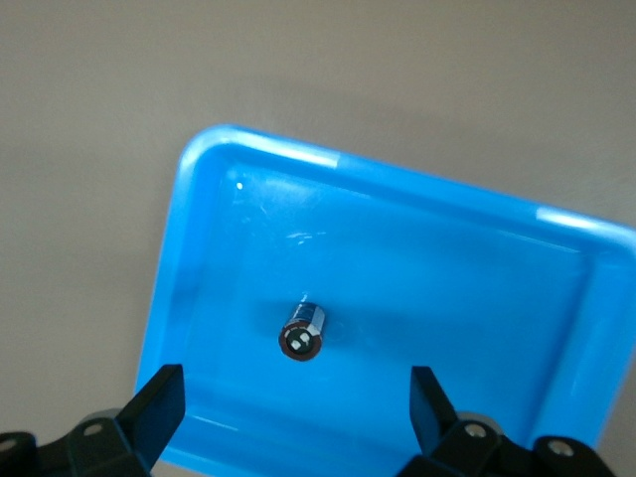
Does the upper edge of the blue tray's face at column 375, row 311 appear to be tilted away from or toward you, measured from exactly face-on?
toward

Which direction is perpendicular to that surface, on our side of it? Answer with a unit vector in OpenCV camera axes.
(-0.10, 0.12, -0.99)

